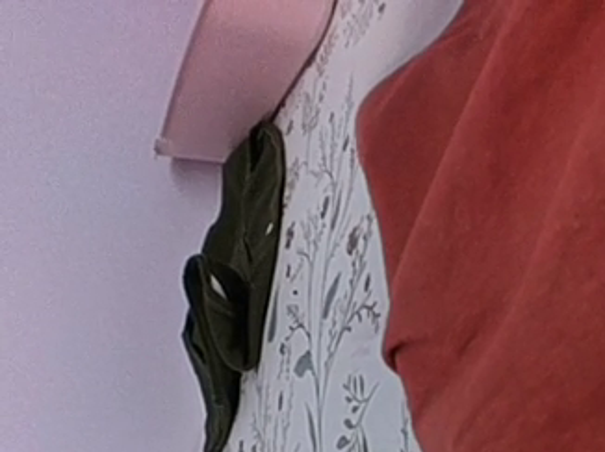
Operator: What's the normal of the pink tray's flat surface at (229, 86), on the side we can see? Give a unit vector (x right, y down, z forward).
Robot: [0.00, 0.93, -0.36]
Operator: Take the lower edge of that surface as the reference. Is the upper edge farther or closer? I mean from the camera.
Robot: Closer.
